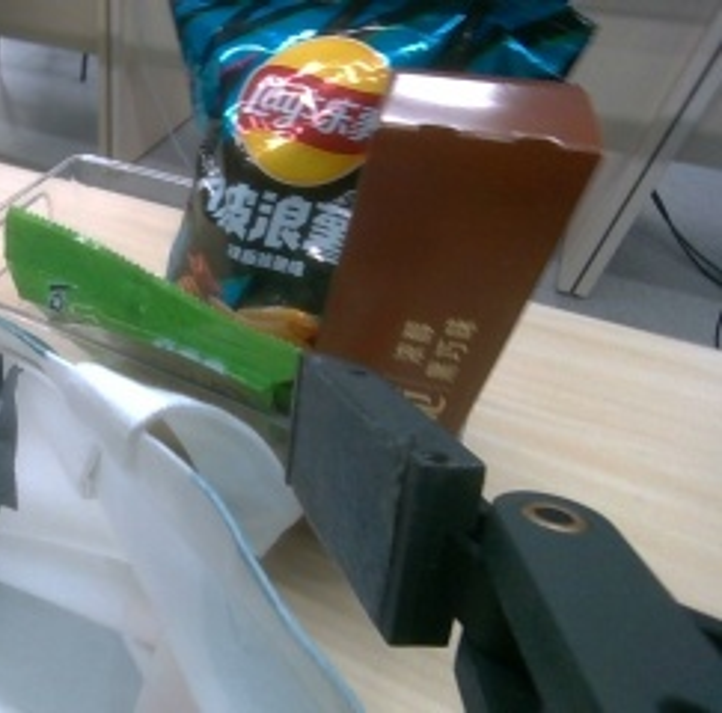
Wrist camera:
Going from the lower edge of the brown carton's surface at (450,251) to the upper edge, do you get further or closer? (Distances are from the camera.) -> Closer
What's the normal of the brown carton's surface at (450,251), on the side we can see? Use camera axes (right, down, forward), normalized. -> [-0.11, 0.63, -0.77]
